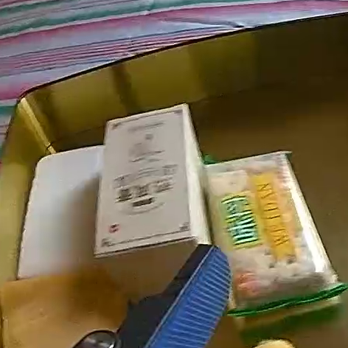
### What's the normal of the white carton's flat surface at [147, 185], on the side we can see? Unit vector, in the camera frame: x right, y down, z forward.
x=-0.28, y=-0.65, z=-0.71

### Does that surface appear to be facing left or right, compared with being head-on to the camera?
left

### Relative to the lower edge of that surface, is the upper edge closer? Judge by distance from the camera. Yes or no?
no

